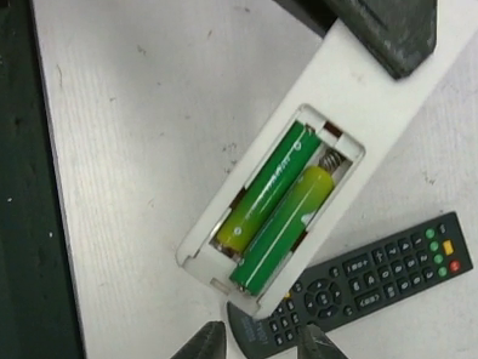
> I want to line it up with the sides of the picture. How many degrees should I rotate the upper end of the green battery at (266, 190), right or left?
Turn it 36° left
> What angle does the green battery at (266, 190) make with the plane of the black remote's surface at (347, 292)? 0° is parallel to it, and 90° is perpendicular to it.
12°
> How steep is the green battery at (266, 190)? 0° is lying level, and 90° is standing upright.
8°
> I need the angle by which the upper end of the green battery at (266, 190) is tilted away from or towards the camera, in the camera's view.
2° away from the camera
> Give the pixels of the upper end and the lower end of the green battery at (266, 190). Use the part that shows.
(311, 128) and (224, 250)
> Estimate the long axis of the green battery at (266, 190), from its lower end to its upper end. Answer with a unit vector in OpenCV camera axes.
[0.58, -0.81, 0.03]
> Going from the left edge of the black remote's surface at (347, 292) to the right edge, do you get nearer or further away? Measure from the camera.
Further away
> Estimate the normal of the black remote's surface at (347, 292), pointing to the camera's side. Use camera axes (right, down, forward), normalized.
[0.14, -0.19, -0.97]
